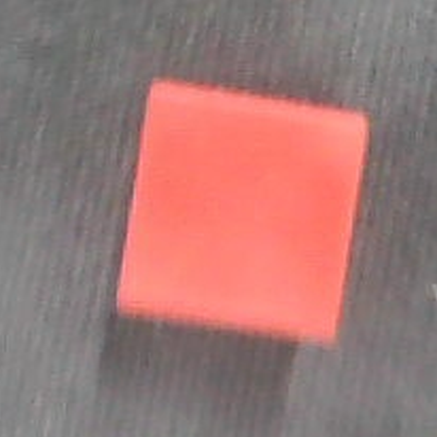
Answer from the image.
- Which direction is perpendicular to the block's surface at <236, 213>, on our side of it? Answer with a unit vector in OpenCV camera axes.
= (-0.07, 0.11, -0.99)
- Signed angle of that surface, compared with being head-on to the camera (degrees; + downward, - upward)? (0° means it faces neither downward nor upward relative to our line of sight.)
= 6
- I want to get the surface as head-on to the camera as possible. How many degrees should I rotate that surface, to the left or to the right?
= Turn it right by 3°.
